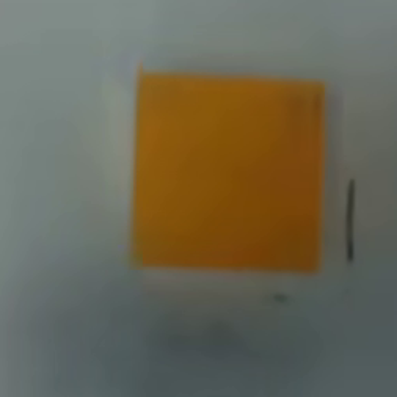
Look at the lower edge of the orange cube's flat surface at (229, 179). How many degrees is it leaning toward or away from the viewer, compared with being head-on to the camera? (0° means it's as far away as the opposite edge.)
4 degrees toward

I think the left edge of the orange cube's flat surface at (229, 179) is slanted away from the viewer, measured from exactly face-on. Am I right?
No

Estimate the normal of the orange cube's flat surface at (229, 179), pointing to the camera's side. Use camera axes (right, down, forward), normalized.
[0.11, -0.05, -0.99]

